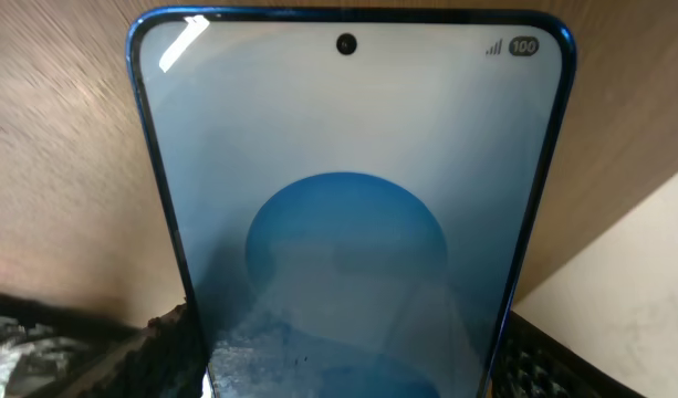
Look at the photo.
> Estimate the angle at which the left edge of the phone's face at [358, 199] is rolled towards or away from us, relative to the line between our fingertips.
2° away from us.
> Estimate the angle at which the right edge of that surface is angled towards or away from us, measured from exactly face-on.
1° towards us.
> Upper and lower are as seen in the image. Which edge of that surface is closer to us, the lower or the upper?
The upper edge.
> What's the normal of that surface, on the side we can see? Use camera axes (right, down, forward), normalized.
(-0.07, 0.43, -0.90)
